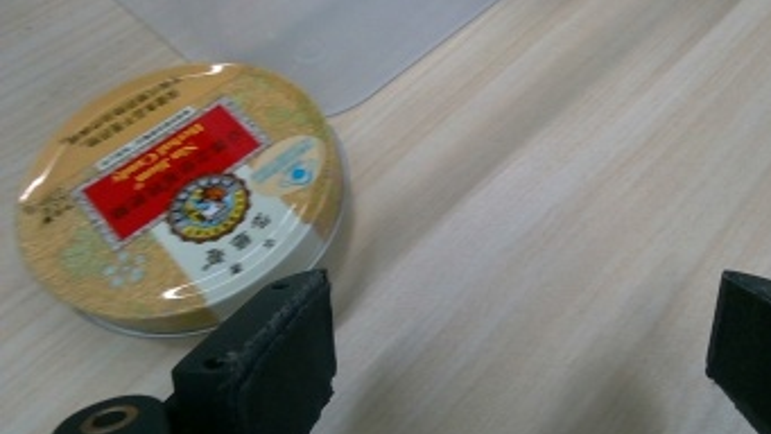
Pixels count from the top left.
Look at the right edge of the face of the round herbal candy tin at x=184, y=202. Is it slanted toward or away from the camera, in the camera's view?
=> toward
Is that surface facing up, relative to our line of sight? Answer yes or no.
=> yes
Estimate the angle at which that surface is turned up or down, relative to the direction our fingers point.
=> up by 42 degrees
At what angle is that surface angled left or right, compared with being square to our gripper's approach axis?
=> right by 1 degree
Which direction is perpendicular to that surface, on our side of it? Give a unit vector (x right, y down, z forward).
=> (-0.15, -0.50, -0.85)
